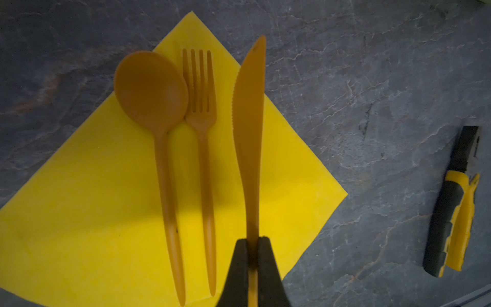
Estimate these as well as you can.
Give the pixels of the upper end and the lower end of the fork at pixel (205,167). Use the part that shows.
(198,49) and (212,295)

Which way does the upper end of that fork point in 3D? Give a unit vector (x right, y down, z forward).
(-0.03, -0.99, -0.16)

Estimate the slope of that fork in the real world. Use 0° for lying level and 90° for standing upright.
1 degree

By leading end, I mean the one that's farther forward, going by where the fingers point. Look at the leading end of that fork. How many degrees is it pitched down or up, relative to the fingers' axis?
72 degrees up

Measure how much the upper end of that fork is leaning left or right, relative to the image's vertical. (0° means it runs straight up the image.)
3 degrees left

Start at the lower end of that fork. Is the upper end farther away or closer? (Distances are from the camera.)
Closer

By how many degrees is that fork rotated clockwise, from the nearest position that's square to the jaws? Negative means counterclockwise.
-1

